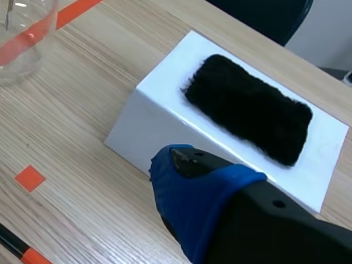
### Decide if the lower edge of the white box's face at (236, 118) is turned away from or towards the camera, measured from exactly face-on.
towards

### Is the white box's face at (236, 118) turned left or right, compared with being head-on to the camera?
right

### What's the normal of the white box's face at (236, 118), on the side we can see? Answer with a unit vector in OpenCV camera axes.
(0.36, -0.55, -0.75)

